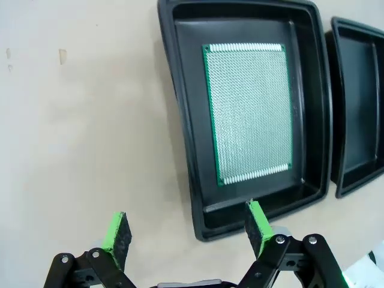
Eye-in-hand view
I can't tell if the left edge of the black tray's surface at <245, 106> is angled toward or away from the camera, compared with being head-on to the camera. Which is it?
toward
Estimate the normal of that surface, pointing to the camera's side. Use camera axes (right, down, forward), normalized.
x=0.20, y=0.22, z=-0.95
